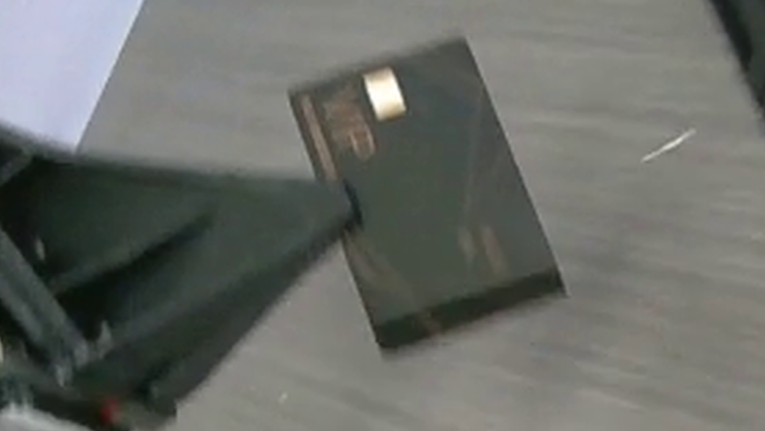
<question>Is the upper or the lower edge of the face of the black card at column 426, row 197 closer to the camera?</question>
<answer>lower</answer>
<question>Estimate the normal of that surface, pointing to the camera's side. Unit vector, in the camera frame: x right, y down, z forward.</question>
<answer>[-0.16, -0.45, -0.88]</answer>
